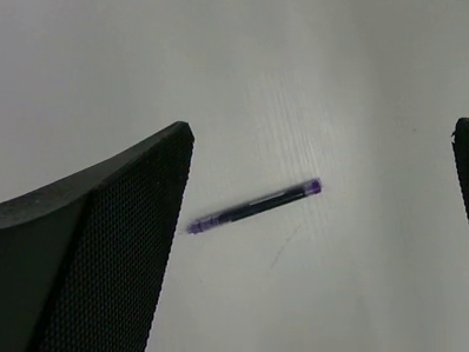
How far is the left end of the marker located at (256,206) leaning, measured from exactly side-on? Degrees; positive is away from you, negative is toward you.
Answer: 19
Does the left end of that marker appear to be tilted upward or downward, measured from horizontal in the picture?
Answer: down
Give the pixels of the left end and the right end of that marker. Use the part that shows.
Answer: (187,230) and (321,184)
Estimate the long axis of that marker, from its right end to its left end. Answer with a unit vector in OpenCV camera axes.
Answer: [-0.89, 0.29, 0.34]
